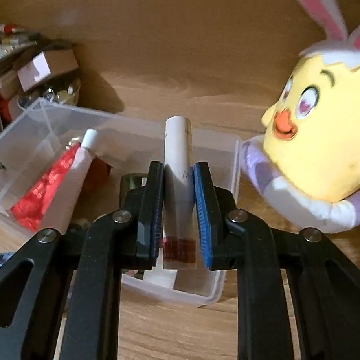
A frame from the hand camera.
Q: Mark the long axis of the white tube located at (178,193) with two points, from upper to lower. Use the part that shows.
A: (177,116) and (180,269)
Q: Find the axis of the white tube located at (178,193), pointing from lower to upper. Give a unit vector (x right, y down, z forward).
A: x=-0.02, y=-0.94, z=0.35
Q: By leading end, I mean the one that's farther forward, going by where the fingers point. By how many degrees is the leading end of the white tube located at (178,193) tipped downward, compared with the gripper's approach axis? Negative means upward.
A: -38
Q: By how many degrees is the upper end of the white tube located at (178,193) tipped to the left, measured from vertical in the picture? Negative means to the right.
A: 1
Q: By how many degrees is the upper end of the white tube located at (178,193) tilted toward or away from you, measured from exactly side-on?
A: Away from me by 19 degrees.
